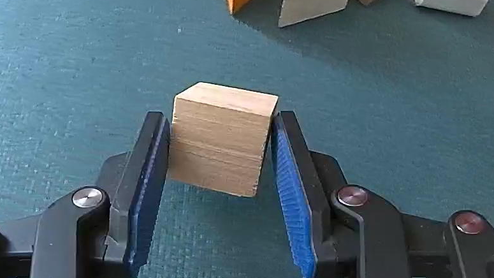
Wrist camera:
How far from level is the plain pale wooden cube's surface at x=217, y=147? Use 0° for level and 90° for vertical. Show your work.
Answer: Normal (right, down, forward): (-0.15, 0.39, -0.91)
Up: (0.09, -0.44, -0.89)
Result: 51°.
